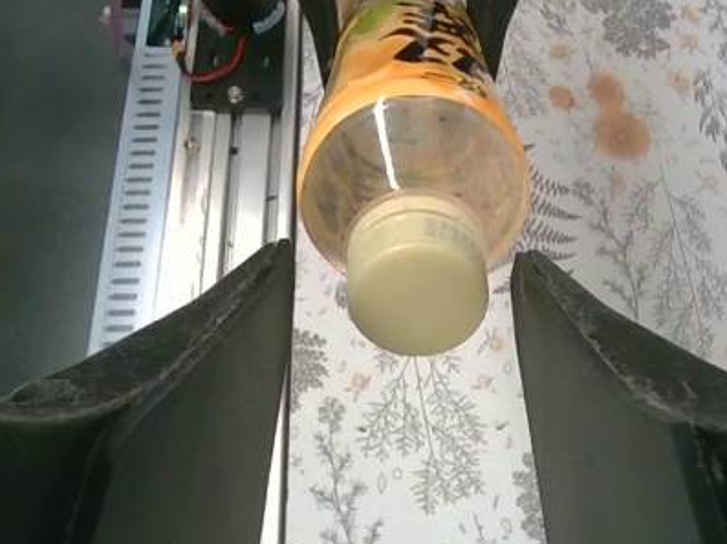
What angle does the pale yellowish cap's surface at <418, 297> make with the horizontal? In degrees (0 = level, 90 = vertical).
51 degrees
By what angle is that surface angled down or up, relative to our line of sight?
35 degrees down
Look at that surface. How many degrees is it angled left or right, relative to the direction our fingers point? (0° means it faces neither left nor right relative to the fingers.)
4 degrees right
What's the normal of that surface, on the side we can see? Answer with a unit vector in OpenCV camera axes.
(0.00, 0.55, -0.83)
